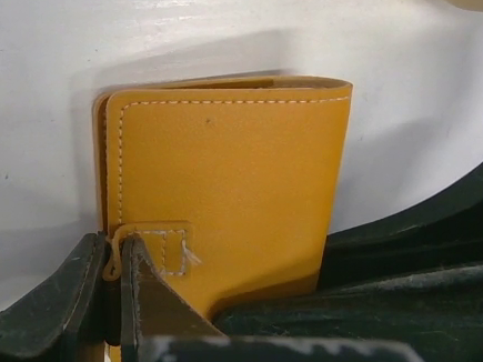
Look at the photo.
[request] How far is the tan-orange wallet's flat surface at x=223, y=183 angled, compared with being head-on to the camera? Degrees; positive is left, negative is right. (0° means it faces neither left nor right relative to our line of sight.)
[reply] -16
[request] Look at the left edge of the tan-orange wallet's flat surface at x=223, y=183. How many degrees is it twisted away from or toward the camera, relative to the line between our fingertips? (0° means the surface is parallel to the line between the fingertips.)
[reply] 6 degrees toward
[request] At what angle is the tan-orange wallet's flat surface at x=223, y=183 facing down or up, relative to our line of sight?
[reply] 25 degrees down
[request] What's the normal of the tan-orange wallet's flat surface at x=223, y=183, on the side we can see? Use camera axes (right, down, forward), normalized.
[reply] [0.29, 0.41, -0.87]
